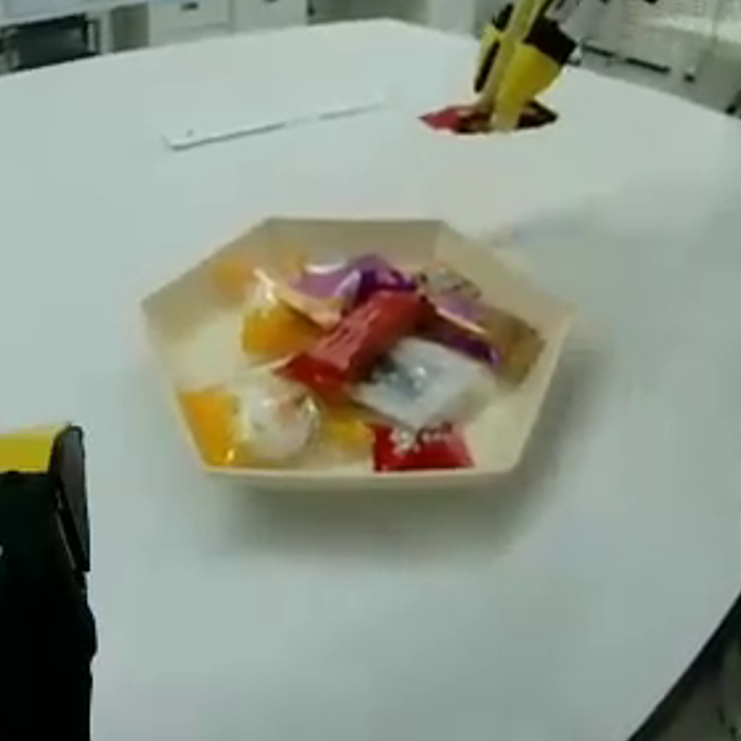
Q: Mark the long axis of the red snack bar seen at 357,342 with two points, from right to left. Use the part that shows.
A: 419,293 and 295,390
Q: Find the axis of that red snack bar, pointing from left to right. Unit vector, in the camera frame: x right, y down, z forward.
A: [0.61, -0.53, 0.59]
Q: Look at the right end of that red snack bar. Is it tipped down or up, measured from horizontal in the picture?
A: Up.
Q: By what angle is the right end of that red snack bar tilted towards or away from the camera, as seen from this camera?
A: Away by 38 degrees.
